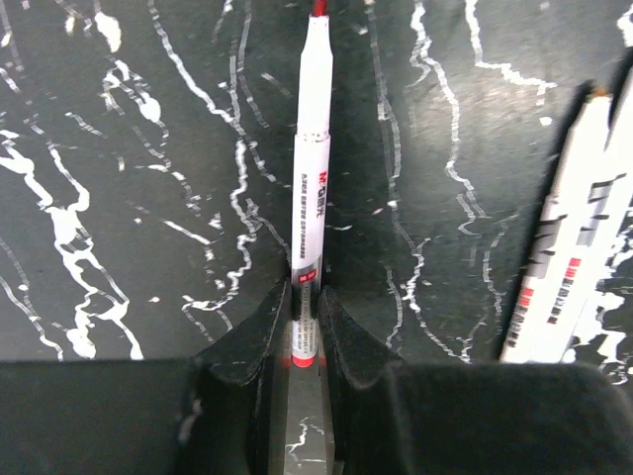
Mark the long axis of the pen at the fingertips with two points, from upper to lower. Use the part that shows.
(x=318, y=0) and (x=302, y=367)

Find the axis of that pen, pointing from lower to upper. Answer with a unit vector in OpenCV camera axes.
(0.05, -0.84, -0.54)

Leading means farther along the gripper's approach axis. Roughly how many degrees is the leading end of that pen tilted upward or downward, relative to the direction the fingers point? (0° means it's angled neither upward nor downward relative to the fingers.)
73 degrees up

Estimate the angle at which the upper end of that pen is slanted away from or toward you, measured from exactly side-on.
32 degrees toward

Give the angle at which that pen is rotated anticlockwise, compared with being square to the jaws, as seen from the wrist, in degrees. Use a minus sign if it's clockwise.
-2

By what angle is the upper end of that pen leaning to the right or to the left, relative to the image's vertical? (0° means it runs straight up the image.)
3 degrees right

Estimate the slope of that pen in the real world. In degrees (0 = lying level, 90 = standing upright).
2 degrees

